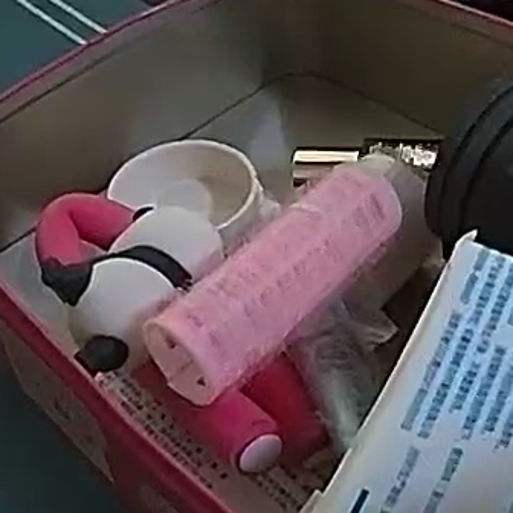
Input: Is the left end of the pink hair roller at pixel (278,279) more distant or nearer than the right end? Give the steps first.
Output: Ends: left (164,380); right (390,176)
Axis, right to left (right, down, forward): x=-0.67, y=0.58, z=-0.47
Result: nearer
